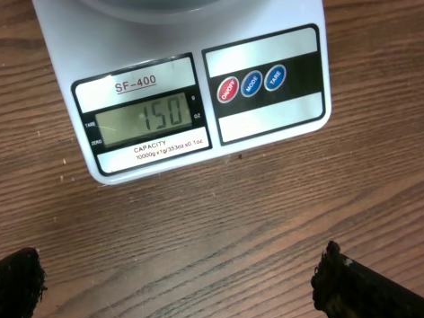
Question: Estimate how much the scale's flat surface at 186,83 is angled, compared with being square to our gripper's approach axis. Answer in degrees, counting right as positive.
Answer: 8

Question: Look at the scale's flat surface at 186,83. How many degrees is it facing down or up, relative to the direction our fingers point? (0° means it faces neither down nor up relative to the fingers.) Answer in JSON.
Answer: {"direction": "up", "degrees": 10}

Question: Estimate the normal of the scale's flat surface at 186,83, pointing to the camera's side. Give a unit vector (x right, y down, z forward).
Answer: (0.21, 0.26, -0.94)

